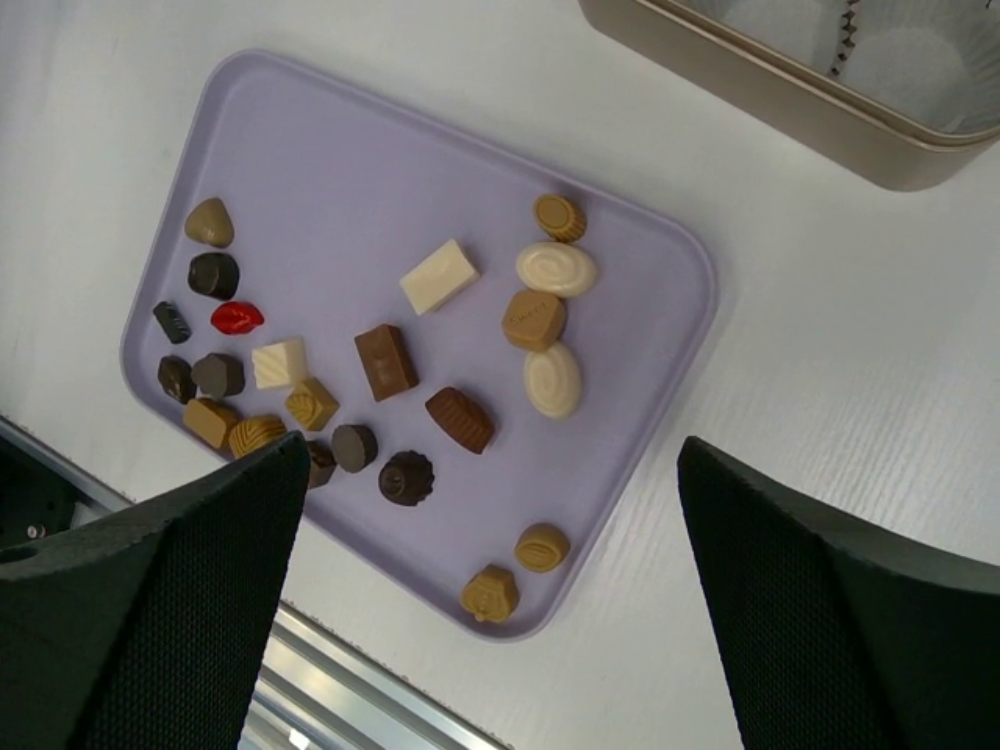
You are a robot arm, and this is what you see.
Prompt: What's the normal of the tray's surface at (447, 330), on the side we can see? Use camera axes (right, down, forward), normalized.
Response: [-0.34, 0.04, -0.94]

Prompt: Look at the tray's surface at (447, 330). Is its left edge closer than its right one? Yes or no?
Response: No

